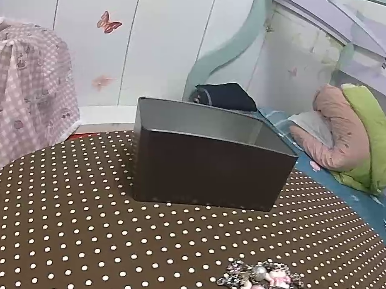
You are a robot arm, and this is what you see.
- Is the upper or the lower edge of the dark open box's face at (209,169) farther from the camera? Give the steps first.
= Normal (right, down, forward): [0.20, 0.45, -0.87]
Result: Lower.
